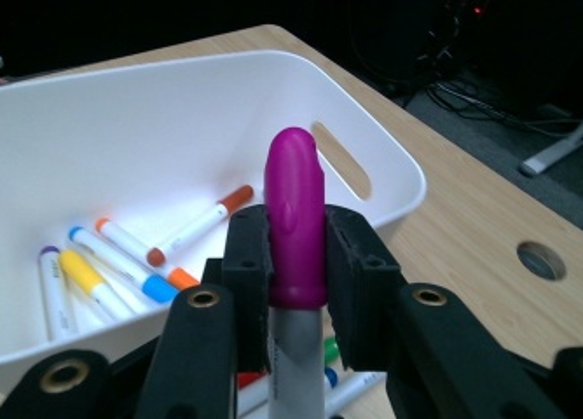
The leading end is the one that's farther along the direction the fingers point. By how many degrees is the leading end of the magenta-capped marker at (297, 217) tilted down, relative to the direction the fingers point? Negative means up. -59
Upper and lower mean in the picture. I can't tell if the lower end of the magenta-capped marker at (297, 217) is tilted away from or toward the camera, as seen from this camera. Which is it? toward
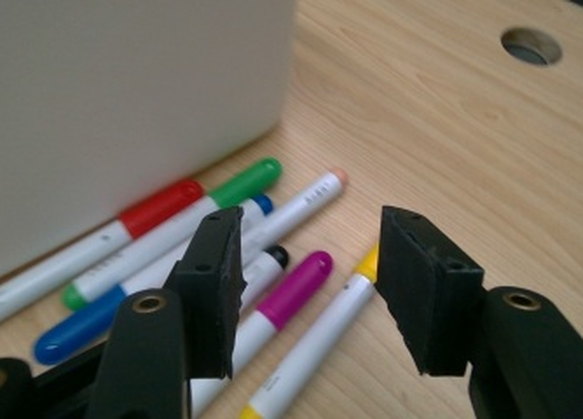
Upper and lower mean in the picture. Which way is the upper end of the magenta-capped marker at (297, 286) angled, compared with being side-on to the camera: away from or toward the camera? away
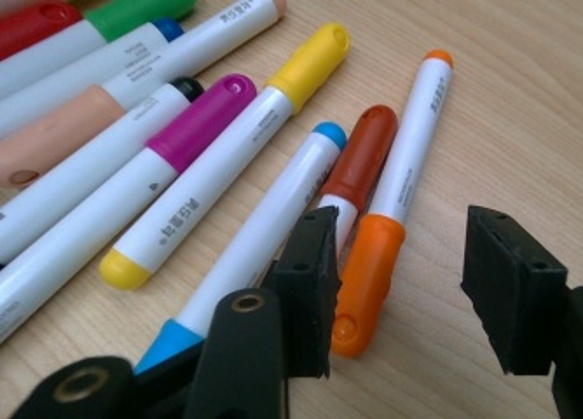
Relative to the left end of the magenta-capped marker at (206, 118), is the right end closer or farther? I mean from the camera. farther
